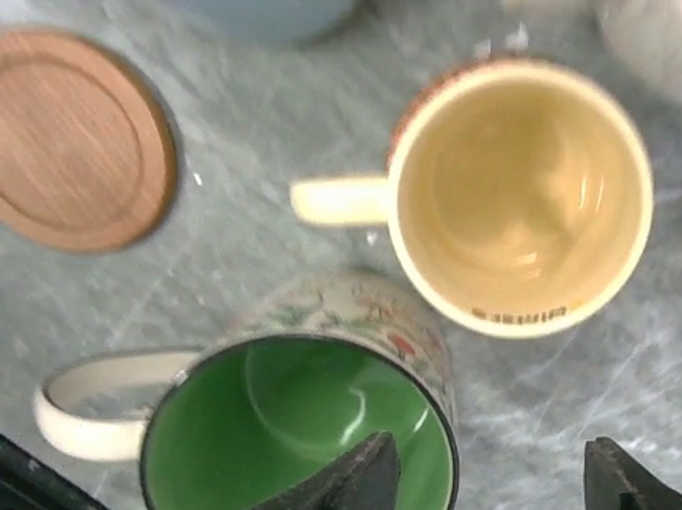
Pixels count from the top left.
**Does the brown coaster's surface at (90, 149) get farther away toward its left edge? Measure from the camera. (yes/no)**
Yes

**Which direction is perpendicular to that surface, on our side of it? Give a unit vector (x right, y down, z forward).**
(-0.23, 0.19, -0.96)

